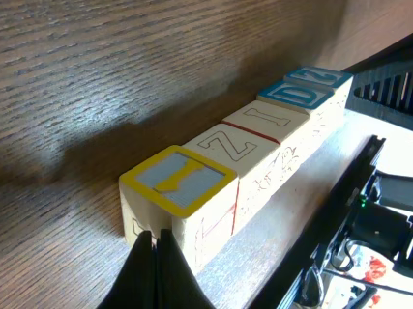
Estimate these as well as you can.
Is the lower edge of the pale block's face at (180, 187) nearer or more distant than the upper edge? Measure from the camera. nearer
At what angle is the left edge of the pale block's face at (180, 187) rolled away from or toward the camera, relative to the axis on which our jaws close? away by 2°
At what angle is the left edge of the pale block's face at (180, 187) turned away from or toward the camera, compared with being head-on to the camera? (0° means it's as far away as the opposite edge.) toward by 1°
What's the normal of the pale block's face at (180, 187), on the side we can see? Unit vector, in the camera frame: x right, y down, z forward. [0.05, -0.80, -0.59]
